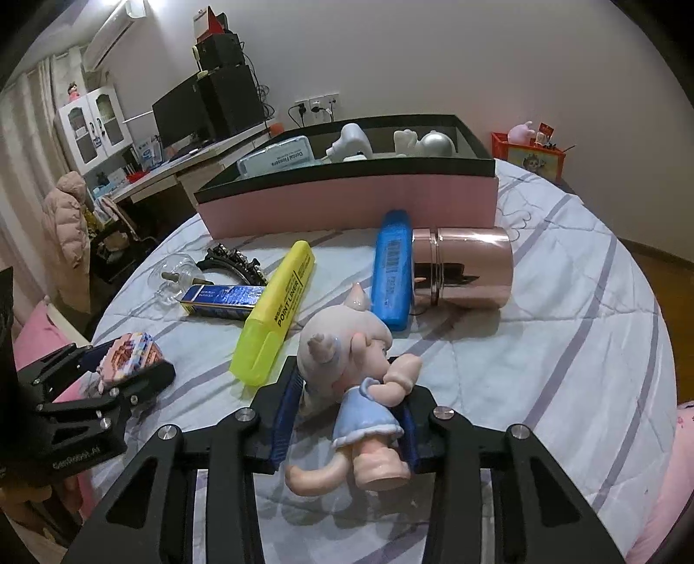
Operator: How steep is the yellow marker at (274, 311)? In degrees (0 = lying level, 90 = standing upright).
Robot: 1°.
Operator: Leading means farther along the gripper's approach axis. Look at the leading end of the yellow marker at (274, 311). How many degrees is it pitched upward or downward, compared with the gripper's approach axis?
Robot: 35° up.
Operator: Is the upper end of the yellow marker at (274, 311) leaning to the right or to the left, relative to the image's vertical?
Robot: Right.
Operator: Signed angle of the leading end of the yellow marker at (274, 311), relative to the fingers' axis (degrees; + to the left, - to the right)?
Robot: -16
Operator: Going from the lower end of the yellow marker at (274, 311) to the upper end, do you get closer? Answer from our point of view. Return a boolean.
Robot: False
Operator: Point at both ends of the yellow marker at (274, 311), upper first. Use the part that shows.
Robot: (308, 242) and (242, 382)
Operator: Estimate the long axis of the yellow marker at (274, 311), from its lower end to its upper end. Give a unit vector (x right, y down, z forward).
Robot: (0.21, -0.71, 0.68)
